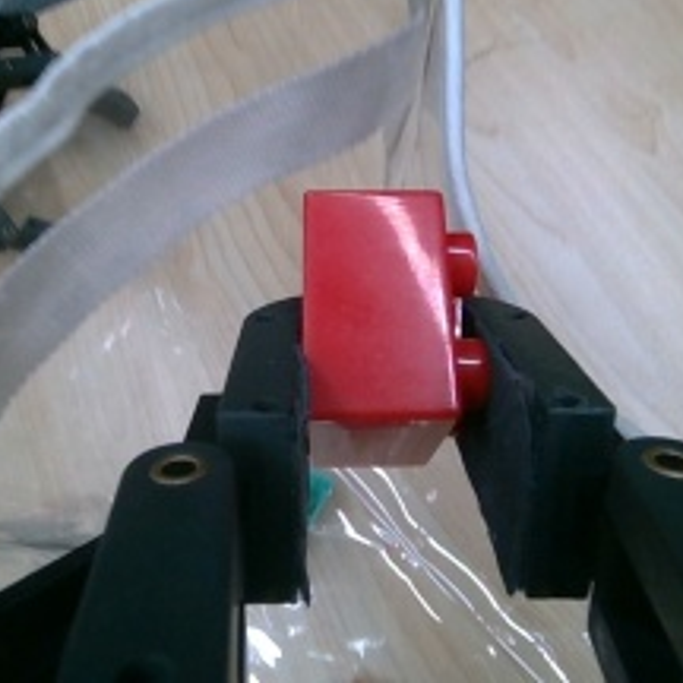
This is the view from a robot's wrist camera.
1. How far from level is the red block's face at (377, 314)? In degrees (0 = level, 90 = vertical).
6 degrees.
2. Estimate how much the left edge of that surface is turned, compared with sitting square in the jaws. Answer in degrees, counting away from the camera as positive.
1
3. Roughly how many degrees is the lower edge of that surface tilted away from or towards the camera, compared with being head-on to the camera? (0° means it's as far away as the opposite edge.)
21 degrees towards the camera.
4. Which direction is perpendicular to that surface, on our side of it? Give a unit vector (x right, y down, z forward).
[0.00, -0.31, -0.95]
